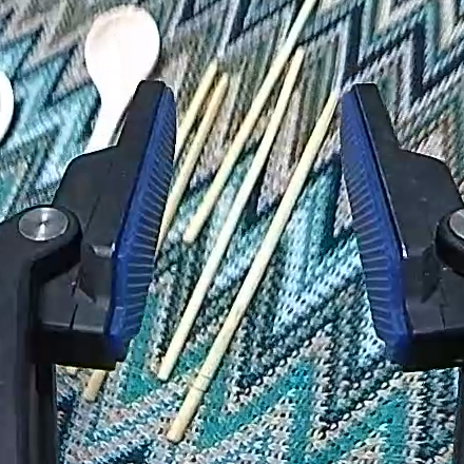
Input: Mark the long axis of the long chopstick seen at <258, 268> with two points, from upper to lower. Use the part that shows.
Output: <338, 87> and <170, 442>
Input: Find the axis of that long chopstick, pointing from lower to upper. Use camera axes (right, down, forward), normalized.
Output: (0.41, -0.87, 0.27)
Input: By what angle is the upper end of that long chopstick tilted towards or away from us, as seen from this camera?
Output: away from us by 15°
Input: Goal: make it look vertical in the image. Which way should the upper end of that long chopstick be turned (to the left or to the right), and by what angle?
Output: turn it to the left by 25°
